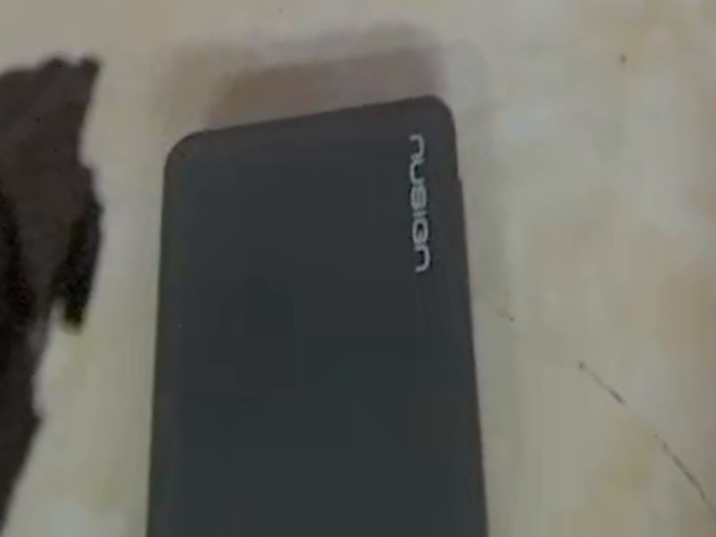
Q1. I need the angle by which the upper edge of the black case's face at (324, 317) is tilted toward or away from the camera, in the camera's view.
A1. Away by 4 degrees.

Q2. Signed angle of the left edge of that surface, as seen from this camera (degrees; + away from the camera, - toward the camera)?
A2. 0

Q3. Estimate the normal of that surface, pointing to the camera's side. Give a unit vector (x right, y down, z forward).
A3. x=0.02, y=-0.10, z=-0.99

